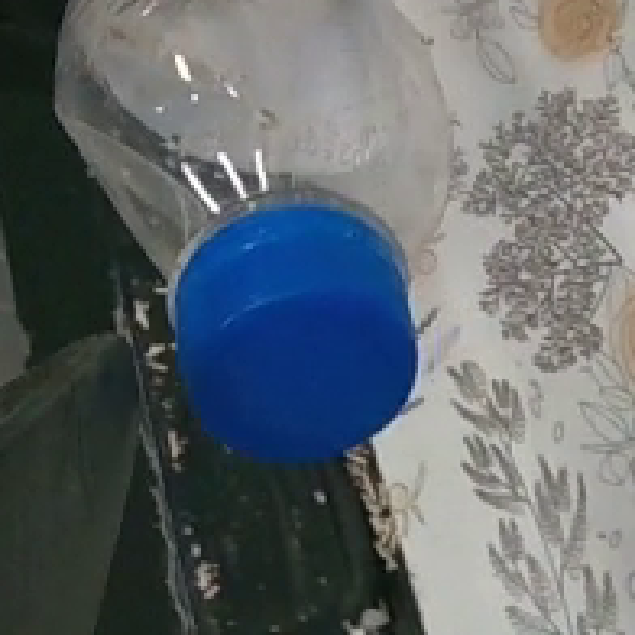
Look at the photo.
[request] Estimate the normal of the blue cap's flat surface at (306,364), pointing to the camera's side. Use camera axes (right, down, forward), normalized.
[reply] x=0.07, y=0.54, z=-0.84
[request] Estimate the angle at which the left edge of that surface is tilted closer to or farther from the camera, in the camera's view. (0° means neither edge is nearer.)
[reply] 4 deg closer to the camera
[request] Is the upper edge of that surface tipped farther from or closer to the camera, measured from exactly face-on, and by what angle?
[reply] 35 deg closer to the camera
